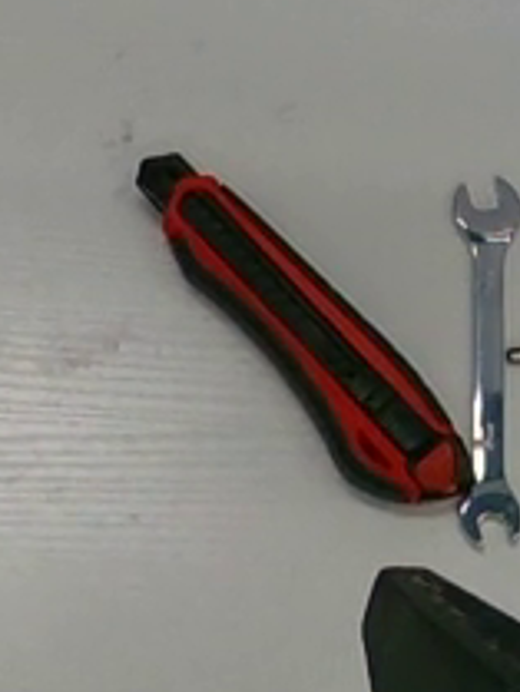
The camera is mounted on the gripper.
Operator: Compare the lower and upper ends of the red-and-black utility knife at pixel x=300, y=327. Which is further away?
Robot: The upper end.
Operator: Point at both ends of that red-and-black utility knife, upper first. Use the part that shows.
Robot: x=151, y=156 and x=450, y=501
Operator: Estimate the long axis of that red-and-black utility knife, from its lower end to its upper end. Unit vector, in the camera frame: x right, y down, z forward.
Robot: x=-0.63, y=-0.74, z=0.22
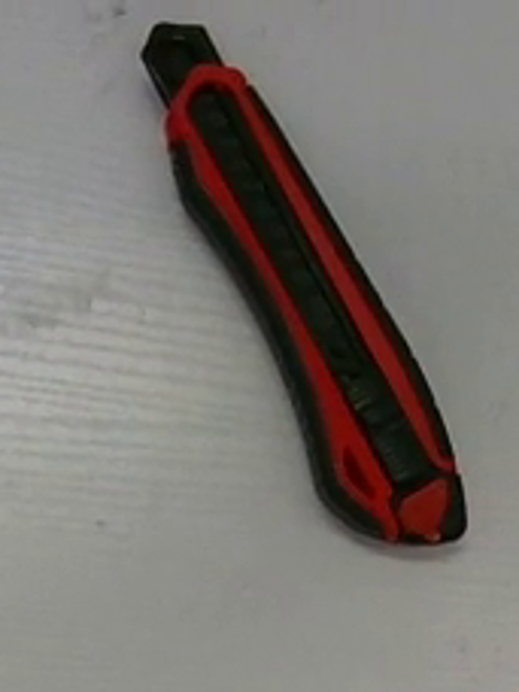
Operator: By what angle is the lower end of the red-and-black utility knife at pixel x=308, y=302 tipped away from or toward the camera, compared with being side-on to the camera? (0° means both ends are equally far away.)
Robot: 11° toward the camera.
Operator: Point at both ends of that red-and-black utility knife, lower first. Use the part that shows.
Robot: x=440, y=547 and x=158, y=24
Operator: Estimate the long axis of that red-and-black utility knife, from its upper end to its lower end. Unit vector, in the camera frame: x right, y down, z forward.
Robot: x=0.49, y=0.86, z=-0.18
